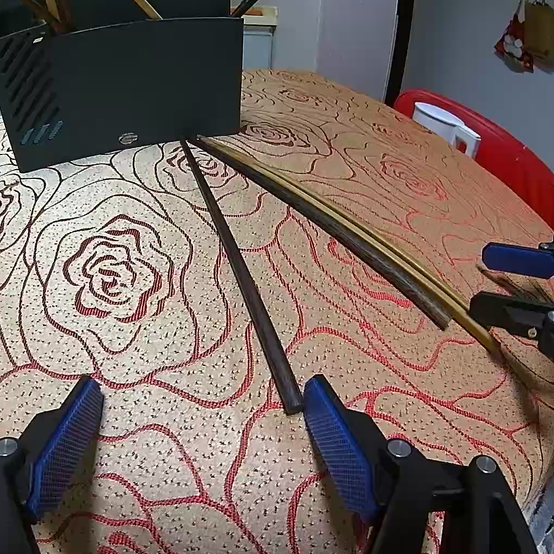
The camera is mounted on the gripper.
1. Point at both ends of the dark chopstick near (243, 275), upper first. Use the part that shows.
(182, 140) and (297, 413)
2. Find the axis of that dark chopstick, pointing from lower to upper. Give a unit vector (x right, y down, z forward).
(-0.36, -0.70, 0.62)
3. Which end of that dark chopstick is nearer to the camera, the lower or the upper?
Lower.
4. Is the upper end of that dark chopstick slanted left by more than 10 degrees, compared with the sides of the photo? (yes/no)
Yes.
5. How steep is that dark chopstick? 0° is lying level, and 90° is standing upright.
1 degree.
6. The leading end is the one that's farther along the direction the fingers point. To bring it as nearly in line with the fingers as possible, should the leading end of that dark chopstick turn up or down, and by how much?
Turn it down by 33 degrees.
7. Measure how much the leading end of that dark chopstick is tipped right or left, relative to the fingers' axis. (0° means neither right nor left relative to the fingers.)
Left by 14 degrees.
